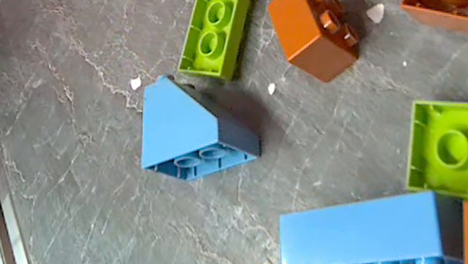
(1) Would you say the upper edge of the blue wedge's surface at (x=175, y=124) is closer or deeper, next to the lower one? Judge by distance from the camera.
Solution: Deeper.
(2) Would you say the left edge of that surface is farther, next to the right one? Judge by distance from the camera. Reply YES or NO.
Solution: YES
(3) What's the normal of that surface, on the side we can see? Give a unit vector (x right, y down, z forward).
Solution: x=-0.63, y=-0.22, z=-0.75
